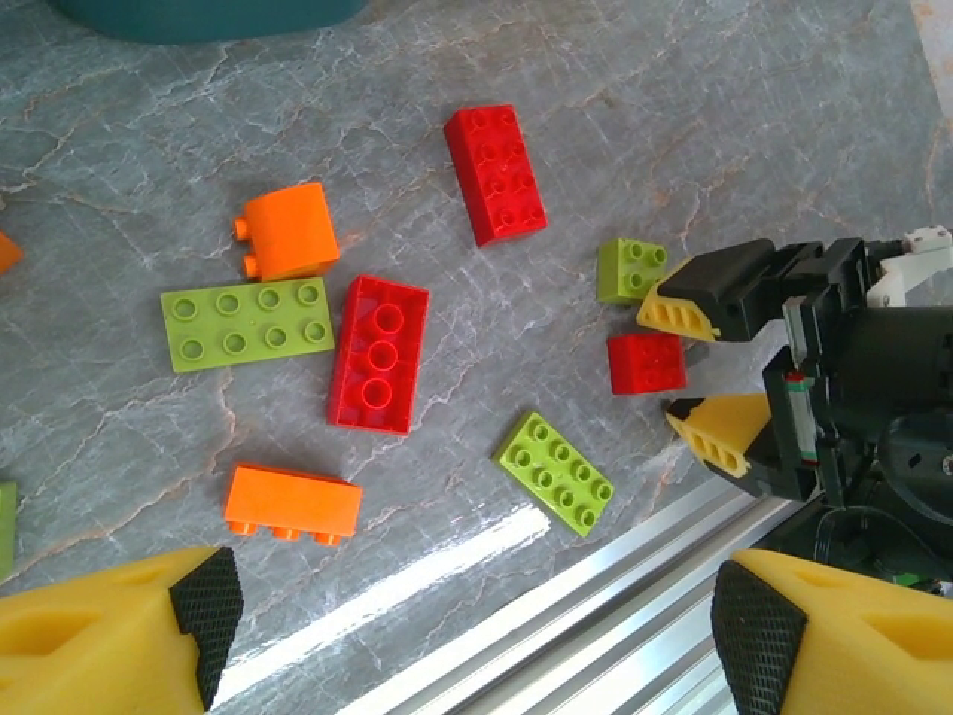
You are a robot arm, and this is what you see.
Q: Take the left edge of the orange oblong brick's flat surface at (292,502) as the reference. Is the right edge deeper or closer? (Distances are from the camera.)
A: deeper
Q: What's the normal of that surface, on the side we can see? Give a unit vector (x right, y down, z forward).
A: x=0.44, y=-0.09, z=-0.90
